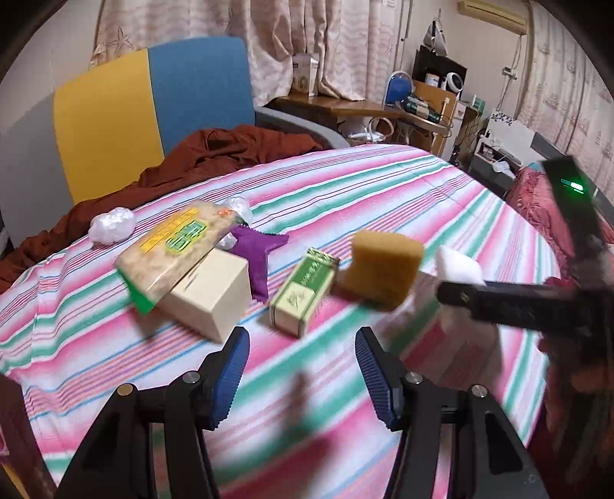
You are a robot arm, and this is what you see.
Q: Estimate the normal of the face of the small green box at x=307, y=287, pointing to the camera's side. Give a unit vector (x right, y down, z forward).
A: (0.10, -0.71, -0.69)
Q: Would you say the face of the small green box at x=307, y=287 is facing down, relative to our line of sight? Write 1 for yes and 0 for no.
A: 0
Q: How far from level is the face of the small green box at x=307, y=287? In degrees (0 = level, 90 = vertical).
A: 1 degree
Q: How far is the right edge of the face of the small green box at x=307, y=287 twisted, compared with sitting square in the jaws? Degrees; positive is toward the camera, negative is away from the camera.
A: -4
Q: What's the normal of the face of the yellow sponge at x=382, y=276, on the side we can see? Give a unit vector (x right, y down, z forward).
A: (-0.33, 0.65, -0.69)
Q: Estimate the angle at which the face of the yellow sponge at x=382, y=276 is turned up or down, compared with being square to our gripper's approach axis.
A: down by 33 degrees
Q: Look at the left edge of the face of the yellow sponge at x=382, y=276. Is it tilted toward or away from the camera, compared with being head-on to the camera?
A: away
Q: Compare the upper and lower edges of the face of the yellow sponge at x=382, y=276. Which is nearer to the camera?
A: upper
